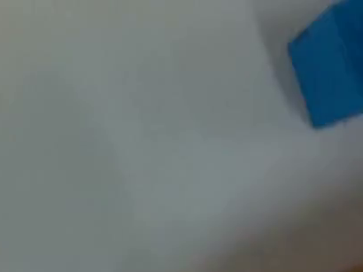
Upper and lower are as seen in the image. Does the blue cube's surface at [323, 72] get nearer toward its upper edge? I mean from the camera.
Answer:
yes
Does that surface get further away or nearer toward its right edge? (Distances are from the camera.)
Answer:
nearer
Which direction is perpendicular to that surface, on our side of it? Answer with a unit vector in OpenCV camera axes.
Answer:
[-0.93, 0.26, -0.27]
